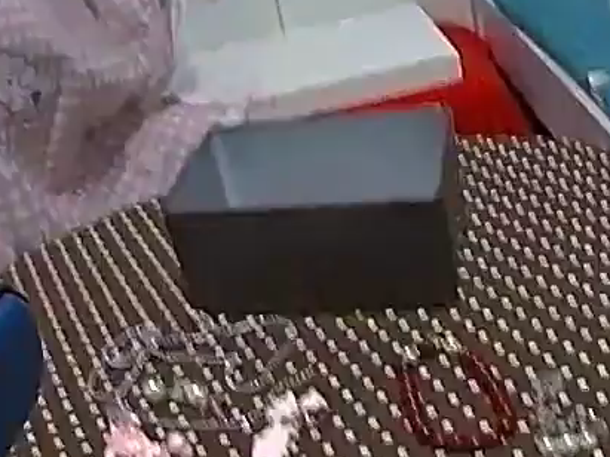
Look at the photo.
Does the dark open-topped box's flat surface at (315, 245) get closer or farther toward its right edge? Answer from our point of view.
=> closer
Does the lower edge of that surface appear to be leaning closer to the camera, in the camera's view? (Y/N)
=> N
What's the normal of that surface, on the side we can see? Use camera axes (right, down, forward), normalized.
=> (-0.19, 0.56, -0.81)
